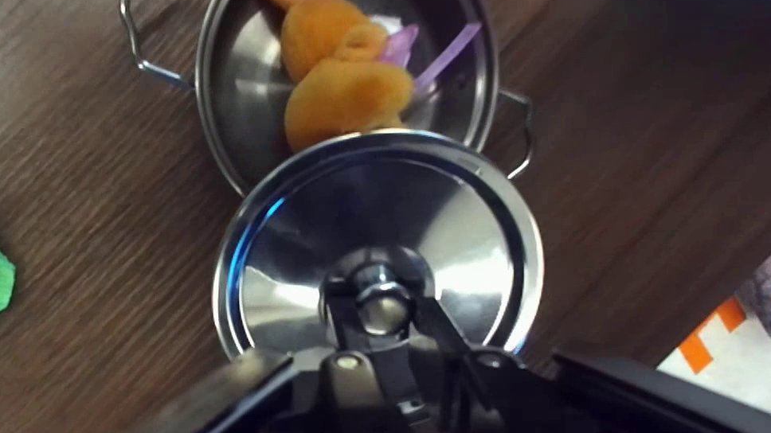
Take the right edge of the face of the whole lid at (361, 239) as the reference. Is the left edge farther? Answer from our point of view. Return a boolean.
false
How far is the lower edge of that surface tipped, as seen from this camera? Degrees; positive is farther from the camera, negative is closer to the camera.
16
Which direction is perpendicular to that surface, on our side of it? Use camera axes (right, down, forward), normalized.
x=0.20, y=0.23, z=-0.95
